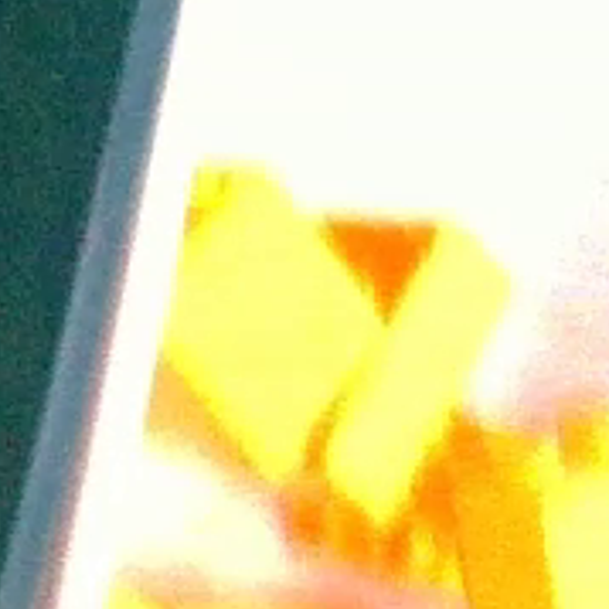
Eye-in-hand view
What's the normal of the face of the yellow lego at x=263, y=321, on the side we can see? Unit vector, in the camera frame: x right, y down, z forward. x=0.74, y=0.09, z=-0.67
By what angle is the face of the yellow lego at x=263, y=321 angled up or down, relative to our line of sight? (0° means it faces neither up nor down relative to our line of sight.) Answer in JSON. {"direction": "down", "degrees": 8}
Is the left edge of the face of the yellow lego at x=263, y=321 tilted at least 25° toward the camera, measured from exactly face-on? Yes.
